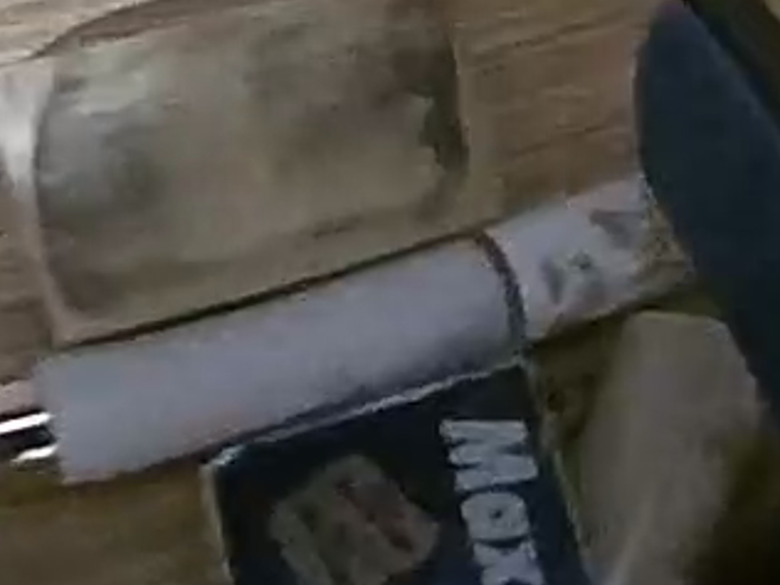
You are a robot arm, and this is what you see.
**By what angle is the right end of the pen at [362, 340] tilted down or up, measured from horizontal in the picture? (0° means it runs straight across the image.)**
Up by 18 degrees

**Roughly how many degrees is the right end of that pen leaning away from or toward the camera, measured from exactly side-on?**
Away by 14 degrees

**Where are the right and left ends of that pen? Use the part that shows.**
[671, 227] and [45, 429]

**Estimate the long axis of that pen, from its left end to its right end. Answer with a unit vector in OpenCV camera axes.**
x=0.92, y=-0.30, z=0.25

